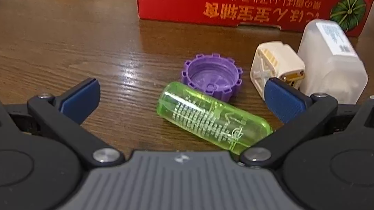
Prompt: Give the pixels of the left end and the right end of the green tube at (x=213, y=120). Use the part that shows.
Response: (x=161, y=94) and (x=266, y=144)

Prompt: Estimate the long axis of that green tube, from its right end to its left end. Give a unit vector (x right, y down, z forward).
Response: x=-0.85, y=-0.44, z=0.28

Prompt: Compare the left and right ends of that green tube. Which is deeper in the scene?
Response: The left end

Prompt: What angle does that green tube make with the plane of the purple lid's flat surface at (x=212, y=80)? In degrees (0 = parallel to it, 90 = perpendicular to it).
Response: 5°

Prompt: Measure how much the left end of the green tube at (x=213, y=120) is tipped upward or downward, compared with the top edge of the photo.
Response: Upward by 25°

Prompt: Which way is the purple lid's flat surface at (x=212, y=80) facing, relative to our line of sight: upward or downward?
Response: Upward

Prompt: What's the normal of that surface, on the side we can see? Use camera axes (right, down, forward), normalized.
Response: x=0.04, y=-0.72, z=-0.69

